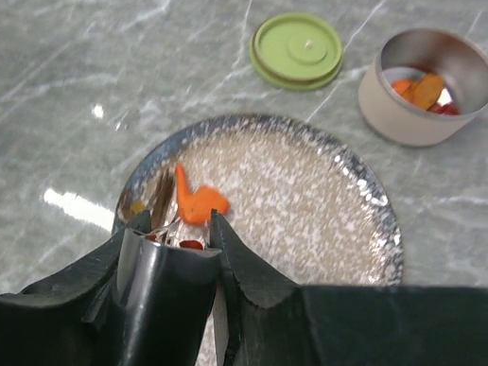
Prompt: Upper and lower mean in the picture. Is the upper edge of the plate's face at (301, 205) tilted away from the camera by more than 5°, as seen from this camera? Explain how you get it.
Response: Normal (right, down, forward): [0.08, -0.38, -0.92]
Result: yes

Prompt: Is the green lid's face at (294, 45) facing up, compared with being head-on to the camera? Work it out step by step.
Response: Normal (right, down, forward): [0.05, -0.42, -0.91]
Result: yes

